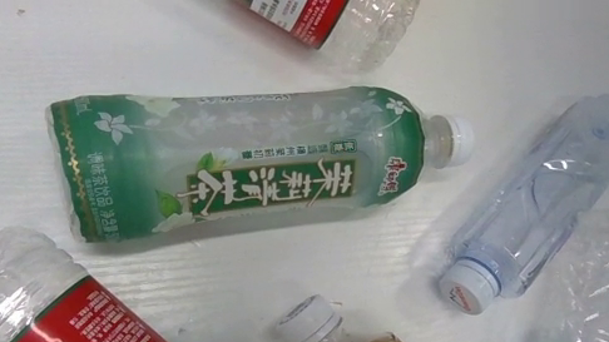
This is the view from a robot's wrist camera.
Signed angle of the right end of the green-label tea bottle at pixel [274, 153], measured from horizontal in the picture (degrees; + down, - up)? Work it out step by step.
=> Ends: right [474, 133]; left [60, 175]
Result: -6
